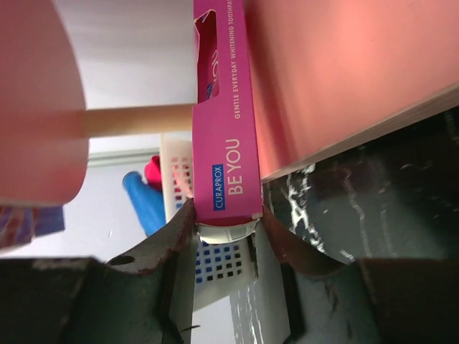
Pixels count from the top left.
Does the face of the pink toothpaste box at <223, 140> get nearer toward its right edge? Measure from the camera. yes
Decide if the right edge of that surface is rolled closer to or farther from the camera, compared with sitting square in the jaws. closer to the camera
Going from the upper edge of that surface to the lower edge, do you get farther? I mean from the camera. no
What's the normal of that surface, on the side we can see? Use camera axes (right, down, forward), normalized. x=-0.16, y=-0.32, z=-0.93
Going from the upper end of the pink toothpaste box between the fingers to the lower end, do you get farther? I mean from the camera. no
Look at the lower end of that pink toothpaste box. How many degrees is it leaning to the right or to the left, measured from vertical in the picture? 1 degree to the right
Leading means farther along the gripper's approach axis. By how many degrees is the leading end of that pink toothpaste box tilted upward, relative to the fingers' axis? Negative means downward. 19
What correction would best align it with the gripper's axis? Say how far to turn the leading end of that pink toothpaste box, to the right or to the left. turn it 1 degree to the right
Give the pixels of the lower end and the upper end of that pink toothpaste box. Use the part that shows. <226, 242> and <222, 0>
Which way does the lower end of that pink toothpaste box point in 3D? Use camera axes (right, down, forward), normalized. x=0.02, y=0.93, z=-0.37
